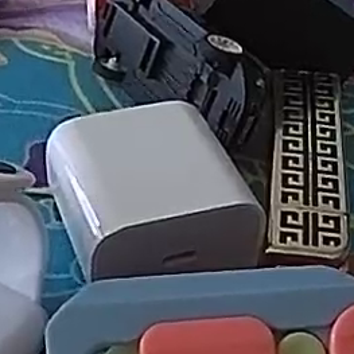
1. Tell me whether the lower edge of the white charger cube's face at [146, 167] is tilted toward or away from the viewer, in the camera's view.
Toward.
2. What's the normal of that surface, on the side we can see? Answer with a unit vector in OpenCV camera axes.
[0.03, -0.75, -0.66]
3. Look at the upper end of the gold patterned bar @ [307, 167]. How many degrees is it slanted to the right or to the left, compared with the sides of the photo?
Left by 1°.
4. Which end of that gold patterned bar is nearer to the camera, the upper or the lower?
Lower.
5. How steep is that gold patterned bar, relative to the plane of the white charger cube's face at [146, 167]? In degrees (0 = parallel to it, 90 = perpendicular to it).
1°.
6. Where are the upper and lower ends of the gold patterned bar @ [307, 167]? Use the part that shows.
[305, 71] and [307, 262]
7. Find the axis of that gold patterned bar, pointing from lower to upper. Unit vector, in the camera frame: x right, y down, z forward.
[0.11, -0.64, 0.76]
